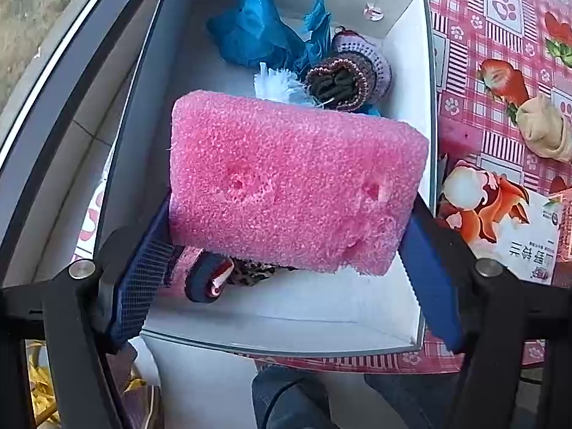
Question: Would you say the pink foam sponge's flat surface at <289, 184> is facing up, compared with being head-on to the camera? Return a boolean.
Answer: False

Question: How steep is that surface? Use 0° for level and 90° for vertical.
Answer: 32°.

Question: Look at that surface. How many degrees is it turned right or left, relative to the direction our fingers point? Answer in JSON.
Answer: {"direction": "left", "degrees": 3}

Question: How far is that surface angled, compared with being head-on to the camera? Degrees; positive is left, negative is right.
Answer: 2

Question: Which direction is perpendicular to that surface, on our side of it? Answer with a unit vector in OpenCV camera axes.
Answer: [-0.04, 0.45, -0.89]

